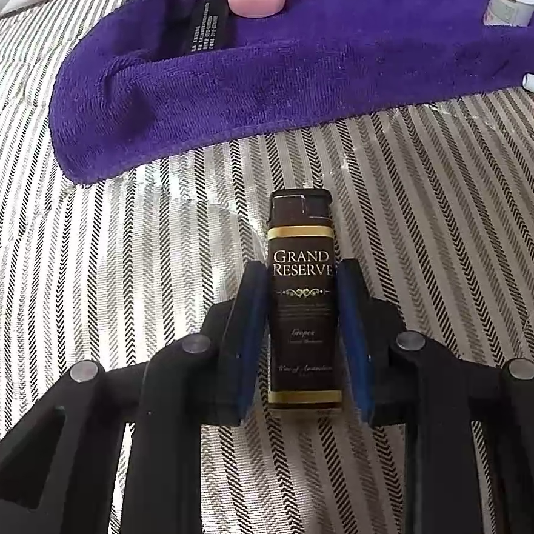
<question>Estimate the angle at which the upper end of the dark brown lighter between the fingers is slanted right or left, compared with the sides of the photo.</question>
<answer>Left by 1°</answer>
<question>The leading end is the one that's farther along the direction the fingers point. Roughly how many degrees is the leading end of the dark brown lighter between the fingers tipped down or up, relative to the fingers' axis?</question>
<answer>Up by 42°</answer>
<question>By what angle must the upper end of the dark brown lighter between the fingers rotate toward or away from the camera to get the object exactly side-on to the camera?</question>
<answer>Turn it toward the camera by 15°</answer>
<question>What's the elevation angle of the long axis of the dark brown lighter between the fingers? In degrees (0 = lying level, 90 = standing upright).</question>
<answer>0°</answer>
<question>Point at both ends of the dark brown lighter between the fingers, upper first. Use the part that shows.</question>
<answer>[299, 189] and [303, 409]</answer>
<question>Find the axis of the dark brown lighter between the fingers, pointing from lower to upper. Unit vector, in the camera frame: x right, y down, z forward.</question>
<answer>[0.02, -0.95, 0.32]</answer>
